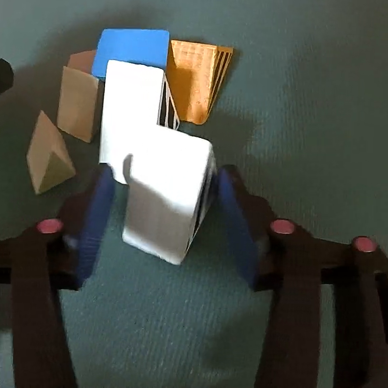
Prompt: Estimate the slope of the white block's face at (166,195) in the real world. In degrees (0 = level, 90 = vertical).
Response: 42 deg

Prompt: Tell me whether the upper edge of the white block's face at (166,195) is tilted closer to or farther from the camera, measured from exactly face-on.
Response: closer to the camera

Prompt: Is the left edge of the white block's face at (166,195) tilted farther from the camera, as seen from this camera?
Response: yes

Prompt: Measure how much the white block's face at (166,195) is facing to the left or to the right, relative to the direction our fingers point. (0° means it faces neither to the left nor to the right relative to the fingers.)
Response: to the left by 26 deg

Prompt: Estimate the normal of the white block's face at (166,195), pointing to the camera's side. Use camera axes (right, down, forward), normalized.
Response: x=-0.34, y=0.35, z=-0.87

